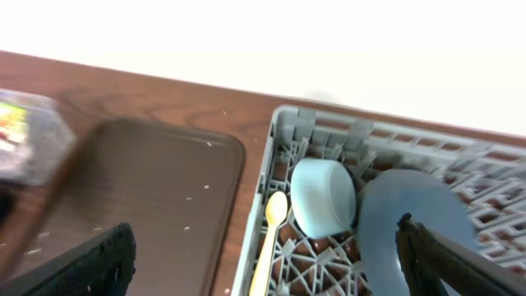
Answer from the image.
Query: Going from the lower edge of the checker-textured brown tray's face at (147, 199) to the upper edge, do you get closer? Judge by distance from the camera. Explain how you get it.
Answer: Normal (right, down, forward): [0.04, -0.53, -0.84]
Result: Nope.
